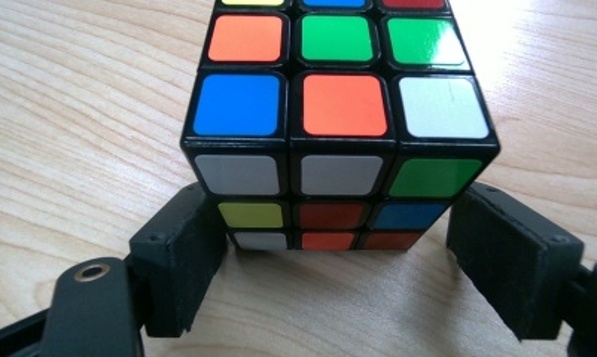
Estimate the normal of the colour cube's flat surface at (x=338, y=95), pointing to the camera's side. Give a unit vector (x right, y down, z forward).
[-0.02, -0.45, -0.89]
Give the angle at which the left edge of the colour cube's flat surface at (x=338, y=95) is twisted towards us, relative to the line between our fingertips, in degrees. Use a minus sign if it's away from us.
0
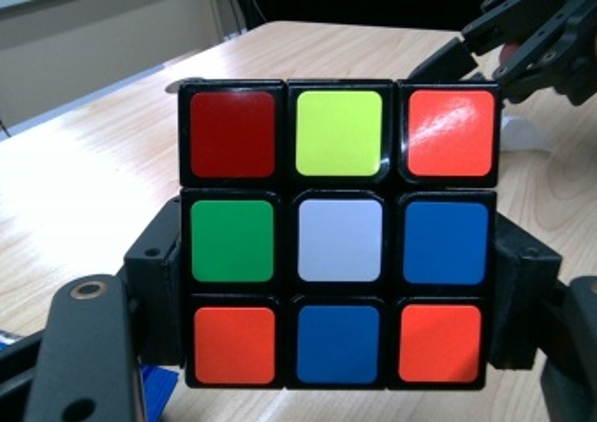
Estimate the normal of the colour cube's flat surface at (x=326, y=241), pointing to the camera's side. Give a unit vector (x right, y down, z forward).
[0.01, 0.06, -1.00]
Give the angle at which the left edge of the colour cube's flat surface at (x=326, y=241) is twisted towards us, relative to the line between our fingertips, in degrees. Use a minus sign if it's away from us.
-2
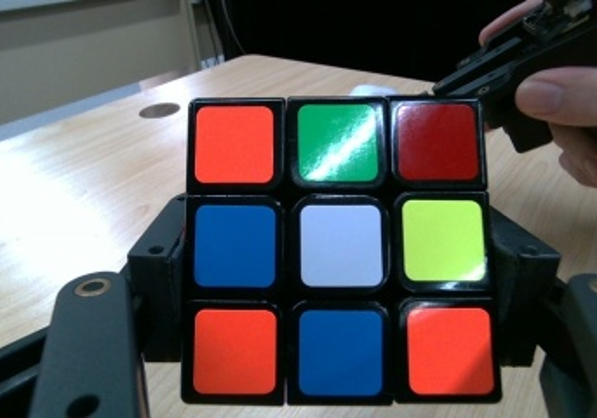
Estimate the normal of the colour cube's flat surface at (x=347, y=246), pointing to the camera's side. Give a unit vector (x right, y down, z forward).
[0.01, -0.08, -1.00]
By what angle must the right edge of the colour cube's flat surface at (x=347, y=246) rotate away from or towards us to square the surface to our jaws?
turn it 2 degrees away from us
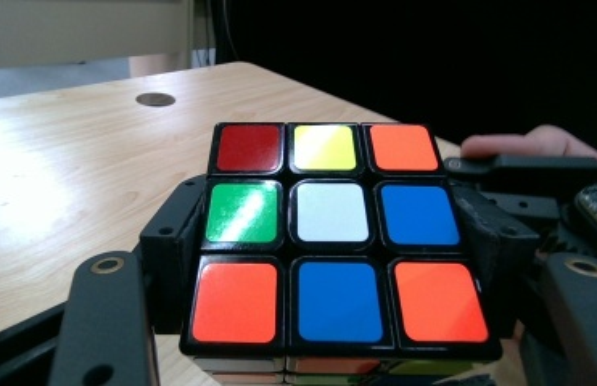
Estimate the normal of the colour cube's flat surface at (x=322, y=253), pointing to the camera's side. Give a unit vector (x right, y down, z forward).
[0.00, -0.59, -0.81]
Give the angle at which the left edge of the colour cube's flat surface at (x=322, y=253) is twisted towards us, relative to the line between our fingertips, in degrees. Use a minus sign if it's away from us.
-2
